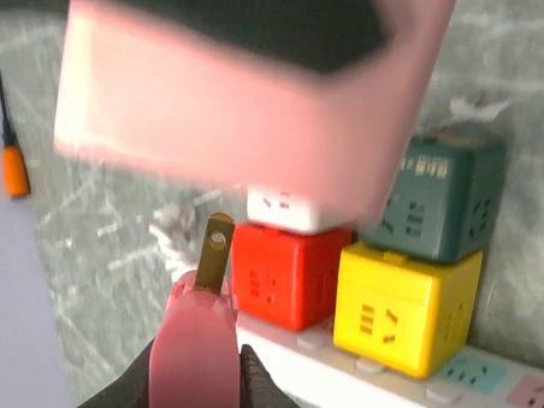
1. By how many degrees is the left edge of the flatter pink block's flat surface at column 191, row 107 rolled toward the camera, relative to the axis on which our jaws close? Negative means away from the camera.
4
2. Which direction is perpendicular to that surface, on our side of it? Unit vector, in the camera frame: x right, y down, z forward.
(0.13, 0.20, -0.97)
